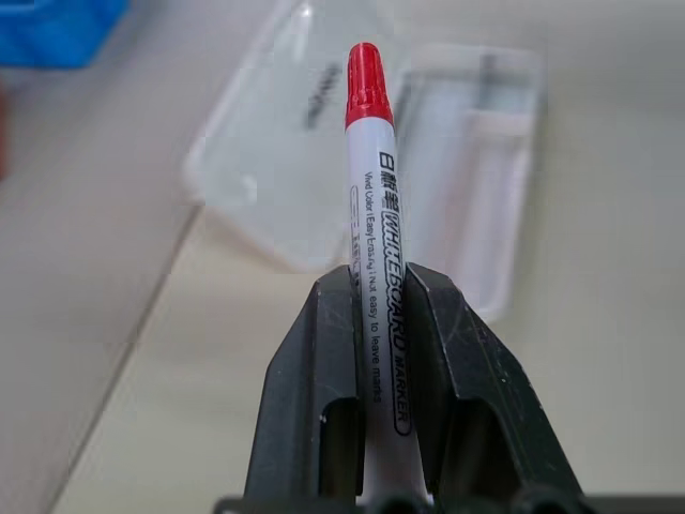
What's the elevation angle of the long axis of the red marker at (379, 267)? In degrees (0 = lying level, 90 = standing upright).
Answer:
1°.
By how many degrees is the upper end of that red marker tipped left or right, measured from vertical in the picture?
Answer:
4° left.
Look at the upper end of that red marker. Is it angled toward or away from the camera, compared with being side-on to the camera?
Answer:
Away from the camera.
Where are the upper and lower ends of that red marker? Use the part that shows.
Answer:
(363, 43) and (395, 497)
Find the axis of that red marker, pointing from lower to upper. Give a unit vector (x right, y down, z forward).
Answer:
x=-0.02, y=-0.89, z=0.45
